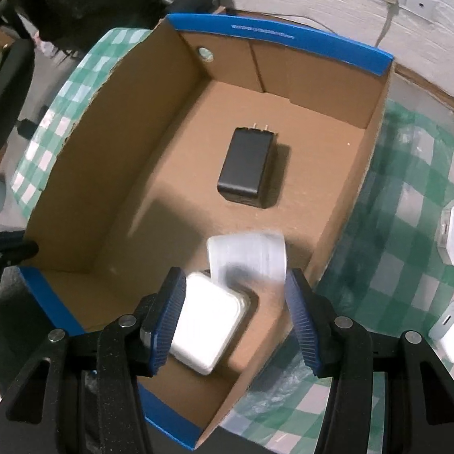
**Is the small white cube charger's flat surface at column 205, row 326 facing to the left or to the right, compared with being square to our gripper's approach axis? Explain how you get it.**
Normal (right, down, forward): x=-0.27, y=-0.20, z=-0.94
Fingers: x=0.03, y=-0.31, z=0.95
Result: Left

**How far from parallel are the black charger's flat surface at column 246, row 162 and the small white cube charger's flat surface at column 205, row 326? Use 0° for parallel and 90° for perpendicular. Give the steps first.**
Normal (right, down, forward): x=-0.25, y=-0.14, z=-0.96
Other normal: x=-0.27, y=-0.20, z=-0.94
Result: 4°

